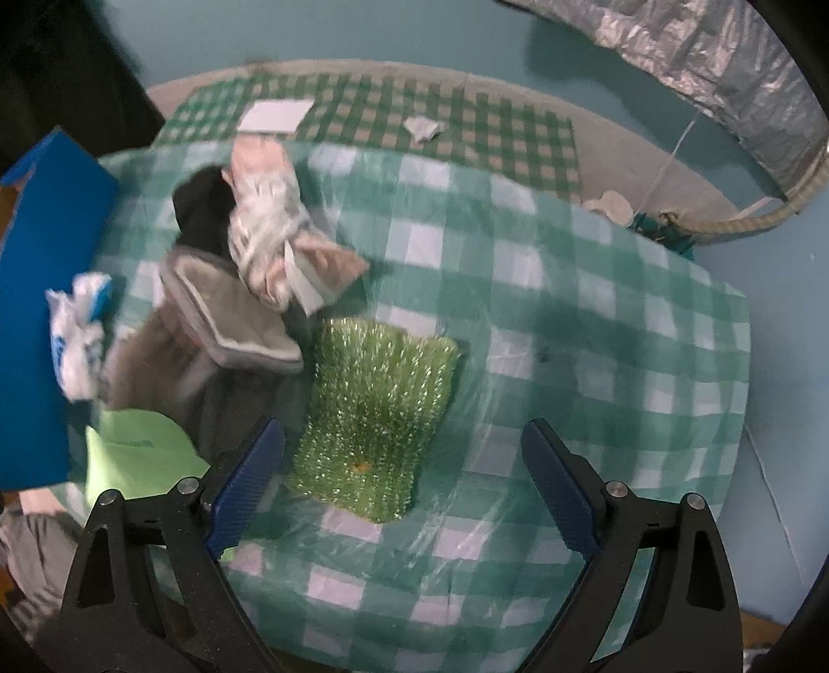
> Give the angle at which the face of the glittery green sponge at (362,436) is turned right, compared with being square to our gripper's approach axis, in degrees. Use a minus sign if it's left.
-1
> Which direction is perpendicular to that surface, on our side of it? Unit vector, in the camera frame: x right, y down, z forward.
x=0.03, y=-0.14, z=-0.99
